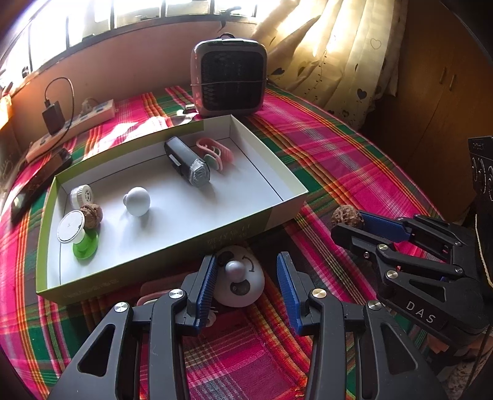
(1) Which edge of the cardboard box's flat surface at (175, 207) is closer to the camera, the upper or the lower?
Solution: lower
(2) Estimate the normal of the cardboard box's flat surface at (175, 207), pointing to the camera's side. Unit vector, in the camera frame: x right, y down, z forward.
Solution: x=0.10, y=-0.63, z=-0.77
